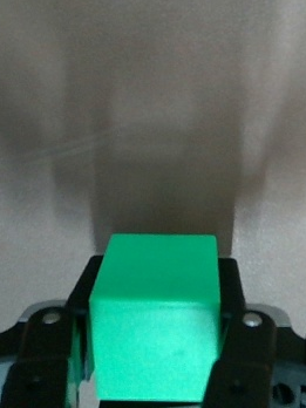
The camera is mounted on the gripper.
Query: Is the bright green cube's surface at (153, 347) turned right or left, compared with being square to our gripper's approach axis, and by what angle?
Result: 0°
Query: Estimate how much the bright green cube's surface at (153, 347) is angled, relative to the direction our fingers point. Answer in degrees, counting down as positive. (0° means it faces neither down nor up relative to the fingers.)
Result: 4
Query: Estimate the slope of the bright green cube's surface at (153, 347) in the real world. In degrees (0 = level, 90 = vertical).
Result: 8°
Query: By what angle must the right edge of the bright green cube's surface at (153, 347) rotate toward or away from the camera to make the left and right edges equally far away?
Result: turn it 6° away from the camera
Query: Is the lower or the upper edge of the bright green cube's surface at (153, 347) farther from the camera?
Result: lower
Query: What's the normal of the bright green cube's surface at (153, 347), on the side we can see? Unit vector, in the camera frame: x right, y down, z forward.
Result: x=-0.09, y=0.31, z=-0.95
